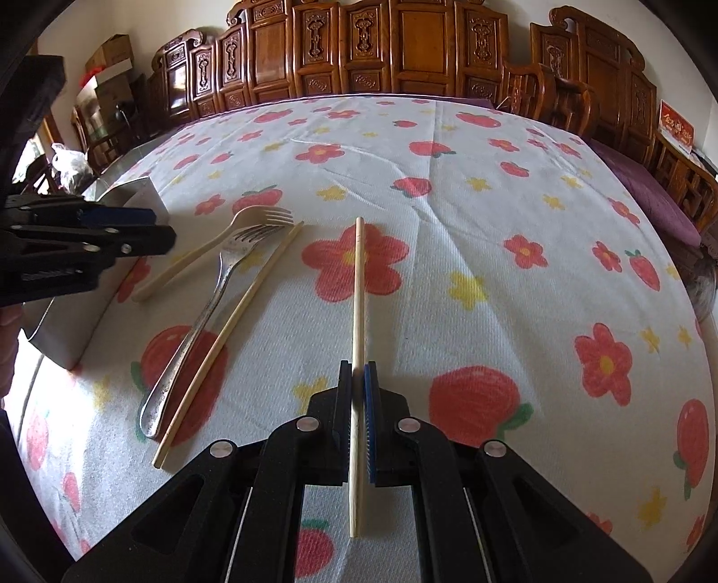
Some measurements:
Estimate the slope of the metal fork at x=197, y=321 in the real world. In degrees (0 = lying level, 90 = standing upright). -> 3°
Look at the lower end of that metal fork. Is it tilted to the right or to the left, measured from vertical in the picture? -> Left
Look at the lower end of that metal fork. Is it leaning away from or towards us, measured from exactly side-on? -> Towards
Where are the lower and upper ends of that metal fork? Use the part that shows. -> x=147, y=437 and x=264, y=213
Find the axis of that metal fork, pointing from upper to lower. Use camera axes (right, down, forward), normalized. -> x=-0.27, y=0.80, z=-0.53
